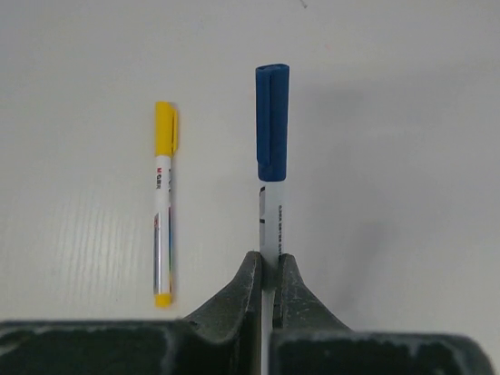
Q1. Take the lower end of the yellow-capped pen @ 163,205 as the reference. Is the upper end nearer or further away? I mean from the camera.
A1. Further away.

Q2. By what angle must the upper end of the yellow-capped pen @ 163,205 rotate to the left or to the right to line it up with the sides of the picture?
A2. Turn it 1° left.

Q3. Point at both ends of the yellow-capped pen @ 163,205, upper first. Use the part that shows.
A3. 165,102 and 162,307

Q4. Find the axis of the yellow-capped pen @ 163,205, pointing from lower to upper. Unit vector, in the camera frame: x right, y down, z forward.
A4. [-0.04, -0.93, 0.36]

